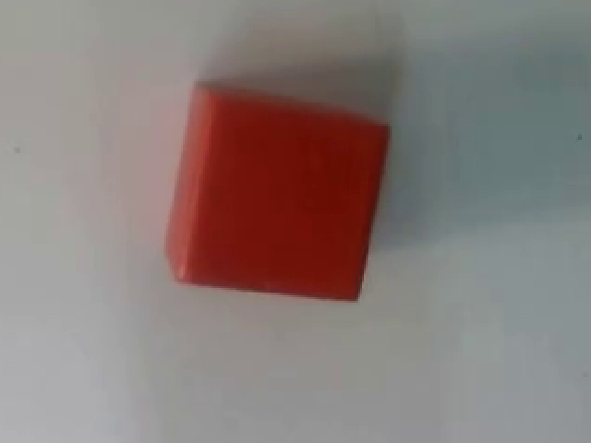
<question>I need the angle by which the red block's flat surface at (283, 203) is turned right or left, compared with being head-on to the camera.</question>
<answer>3° right.</answer>
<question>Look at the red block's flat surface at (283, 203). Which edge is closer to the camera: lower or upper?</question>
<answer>The upper edge.</answer>
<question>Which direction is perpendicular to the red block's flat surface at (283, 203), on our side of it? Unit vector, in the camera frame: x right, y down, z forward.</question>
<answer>(0.06, 0.31, -0.95)</answer>
